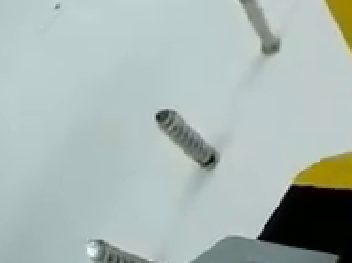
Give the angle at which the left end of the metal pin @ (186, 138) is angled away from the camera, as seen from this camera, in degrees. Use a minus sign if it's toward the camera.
-47
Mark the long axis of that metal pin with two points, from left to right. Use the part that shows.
(159, 111) and (215, 164)
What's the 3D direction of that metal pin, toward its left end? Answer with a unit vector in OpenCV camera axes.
[-0.52, -0.48, -0.71]
